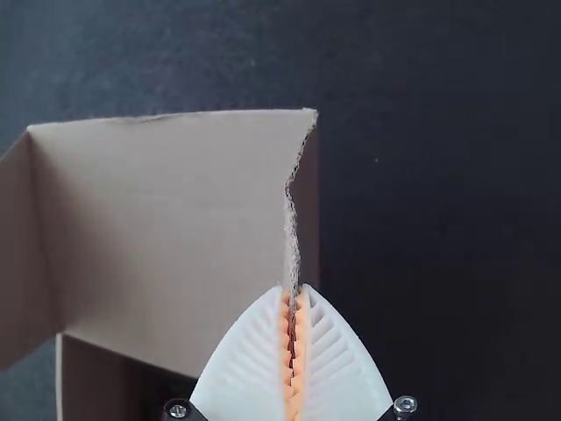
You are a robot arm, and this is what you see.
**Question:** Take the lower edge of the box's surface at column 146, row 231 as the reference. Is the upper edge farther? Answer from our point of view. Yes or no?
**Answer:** no

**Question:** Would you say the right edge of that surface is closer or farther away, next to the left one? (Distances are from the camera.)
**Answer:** closer

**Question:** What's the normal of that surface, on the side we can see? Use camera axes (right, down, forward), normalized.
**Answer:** x=-0.35, y=0.23, z=-0.91

